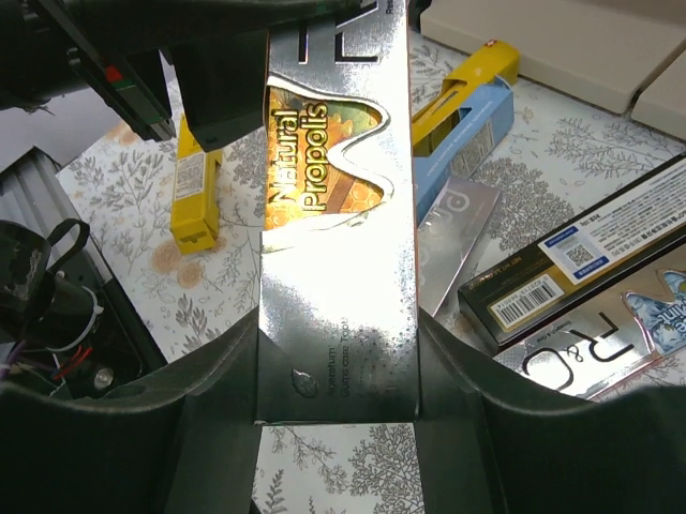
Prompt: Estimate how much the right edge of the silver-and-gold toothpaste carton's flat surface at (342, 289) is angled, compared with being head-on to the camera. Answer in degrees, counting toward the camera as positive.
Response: 2

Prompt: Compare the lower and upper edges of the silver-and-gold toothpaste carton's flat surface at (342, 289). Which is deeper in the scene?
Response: upper

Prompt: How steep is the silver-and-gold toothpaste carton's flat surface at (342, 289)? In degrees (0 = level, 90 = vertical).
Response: 21°

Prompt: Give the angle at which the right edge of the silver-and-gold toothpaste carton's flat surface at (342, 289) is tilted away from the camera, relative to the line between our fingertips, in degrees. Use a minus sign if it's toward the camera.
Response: -2

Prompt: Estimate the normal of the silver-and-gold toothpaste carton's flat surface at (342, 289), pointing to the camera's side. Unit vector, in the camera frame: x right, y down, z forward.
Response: [-0.03, -0.23, -0.97]

